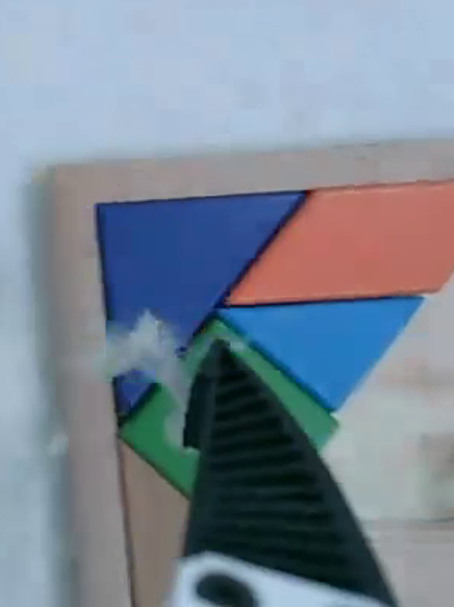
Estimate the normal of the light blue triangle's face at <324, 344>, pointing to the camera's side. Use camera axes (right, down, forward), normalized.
x=0.32, y=-0.02, z=-0.95
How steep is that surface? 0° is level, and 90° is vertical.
1 degree
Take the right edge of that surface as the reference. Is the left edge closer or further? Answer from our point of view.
Closer
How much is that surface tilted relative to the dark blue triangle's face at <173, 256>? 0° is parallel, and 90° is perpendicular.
1 degree
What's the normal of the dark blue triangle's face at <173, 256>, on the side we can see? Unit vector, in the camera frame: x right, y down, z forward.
x=0.30, y=-0.01, z=-0.95
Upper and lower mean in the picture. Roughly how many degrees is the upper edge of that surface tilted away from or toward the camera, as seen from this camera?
4 degrees away from the camera
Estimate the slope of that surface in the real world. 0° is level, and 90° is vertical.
0 degrees
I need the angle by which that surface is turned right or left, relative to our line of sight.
14 degrees right
